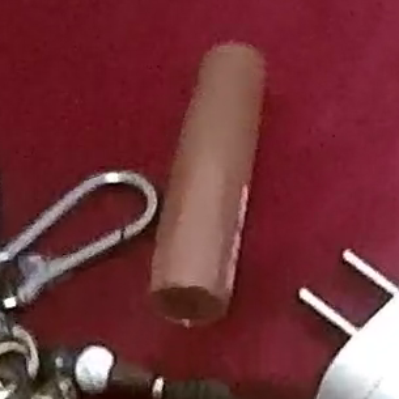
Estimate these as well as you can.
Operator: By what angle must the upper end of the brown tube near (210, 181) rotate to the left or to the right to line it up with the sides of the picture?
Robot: Turn it 11 degrees left.
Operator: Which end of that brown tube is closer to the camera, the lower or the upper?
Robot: Lower.
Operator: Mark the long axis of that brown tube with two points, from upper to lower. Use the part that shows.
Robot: (239, 41) and (184, 323)
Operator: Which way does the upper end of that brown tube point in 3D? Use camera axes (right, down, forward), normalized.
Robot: [0.14, -0.78, 0.61]
